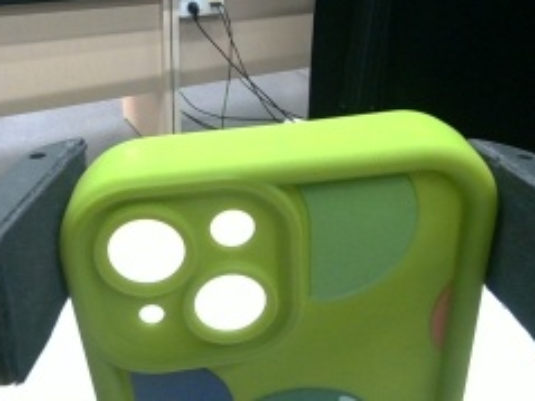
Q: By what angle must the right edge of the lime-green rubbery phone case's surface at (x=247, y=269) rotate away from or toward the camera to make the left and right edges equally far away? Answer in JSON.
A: {"turn": "toward", "degrees": 6}
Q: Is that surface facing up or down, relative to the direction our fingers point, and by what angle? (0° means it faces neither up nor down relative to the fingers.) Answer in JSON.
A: {"direction": "up", "degrees": 1}
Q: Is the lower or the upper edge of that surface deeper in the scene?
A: lower
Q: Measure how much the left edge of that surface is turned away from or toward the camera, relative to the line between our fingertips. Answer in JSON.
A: {"direction": "toward", "degrees": 4}
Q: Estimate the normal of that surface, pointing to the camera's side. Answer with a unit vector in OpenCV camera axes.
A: [0.13, 0.41, -0.90]
